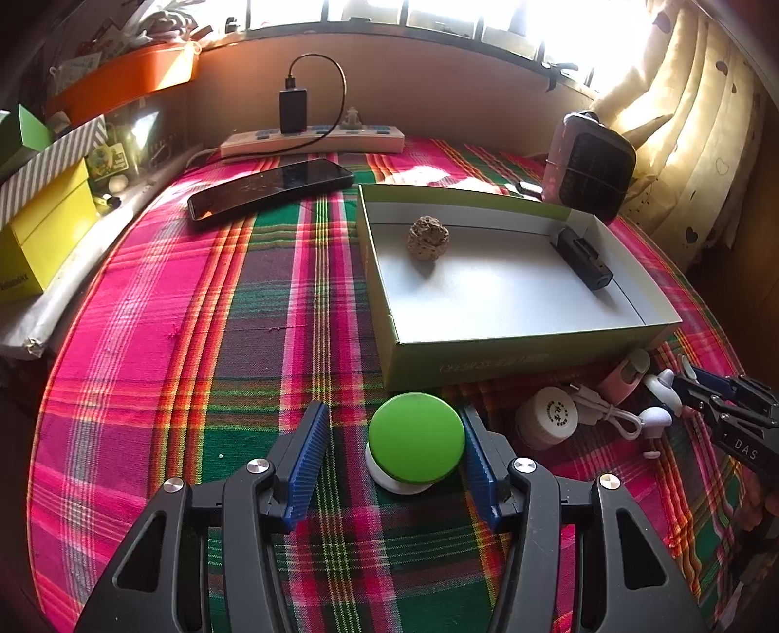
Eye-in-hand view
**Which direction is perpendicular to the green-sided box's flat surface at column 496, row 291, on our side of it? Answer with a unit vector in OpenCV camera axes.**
x=0.11, y=-0.65, z=-0.75

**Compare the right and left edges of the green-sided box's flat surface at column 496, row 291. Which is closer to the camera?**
Left.

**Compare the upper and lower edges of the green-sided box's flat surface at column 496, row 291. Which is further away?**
Upper.

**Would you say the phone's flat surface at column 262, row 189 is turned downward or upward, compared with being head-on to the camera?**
Up.

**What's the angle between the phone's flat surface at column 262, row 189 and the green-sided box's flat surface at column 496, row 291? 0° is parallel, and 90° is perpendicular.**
1°.

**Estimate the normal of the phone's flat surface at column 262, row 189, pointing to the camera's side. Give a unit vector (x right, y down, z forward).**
x=0.11, y=-0.67, z=-0.74

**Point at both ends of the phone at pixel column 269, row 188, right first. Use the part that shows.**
column 352, row 168 and column 188, row 217

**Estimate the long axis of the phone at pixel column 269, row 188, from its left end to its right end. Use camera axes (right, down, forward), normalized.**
x=0.78, y=-0.40, z=0.48

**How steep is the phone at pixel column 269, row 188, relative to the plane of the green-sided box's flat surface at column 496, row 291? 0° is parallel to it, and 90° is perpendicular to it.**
0°.

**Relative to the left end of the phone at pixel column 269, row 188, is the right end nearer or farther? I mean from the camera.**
Farther.

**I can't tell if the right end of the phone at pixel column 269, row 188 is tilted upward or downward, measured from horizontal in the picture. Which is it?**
Up.

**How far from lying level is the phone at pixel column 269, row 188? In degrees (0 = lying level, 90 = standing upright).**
0°.

